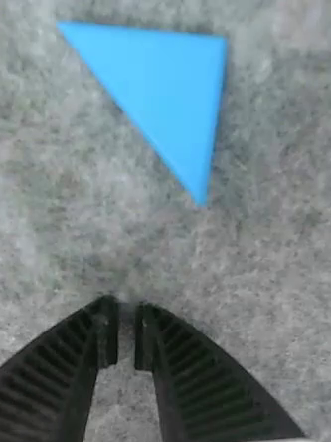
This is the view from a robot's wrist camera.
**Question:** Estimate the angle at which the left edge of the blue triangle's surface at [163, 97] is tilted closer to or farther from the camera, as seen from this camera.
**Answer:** 0°

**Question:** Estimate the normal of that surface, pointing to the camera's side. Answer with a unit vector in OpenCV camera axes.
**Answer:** (0.00, 0.21, -0.98)

